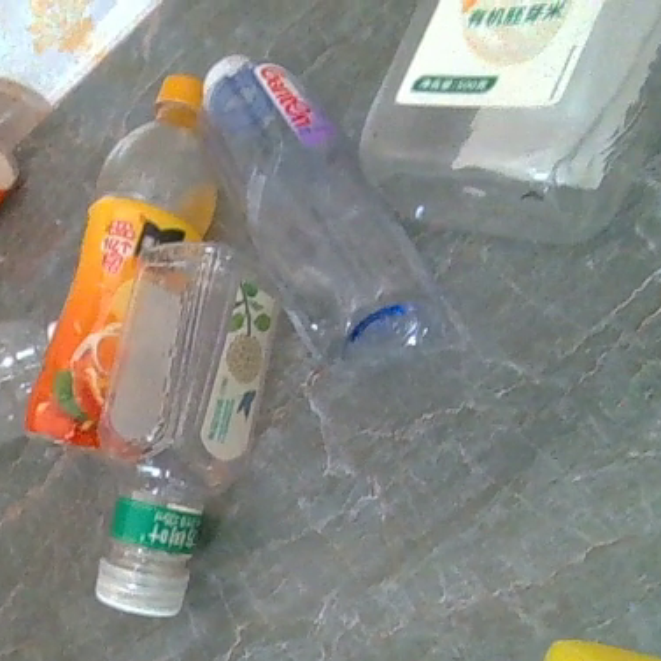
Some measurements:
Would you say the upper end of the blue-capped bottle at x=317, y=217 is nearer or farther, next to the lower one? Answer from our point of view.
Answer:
Farther
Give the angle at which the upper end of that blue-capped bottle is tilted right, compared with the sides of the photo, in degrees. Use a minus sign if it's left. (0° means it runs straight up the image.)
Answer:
-30
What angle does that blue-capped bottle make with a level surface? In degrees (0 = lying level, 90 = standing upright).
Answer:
2 degrees
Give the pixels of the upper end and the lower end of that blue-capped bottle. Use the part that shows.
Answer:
x=225, y=57 and x=403, y=366
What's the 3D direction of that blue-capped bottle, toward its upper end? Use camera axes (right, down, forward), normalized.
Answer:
x=-0.40, y=-0.75, z=0.52
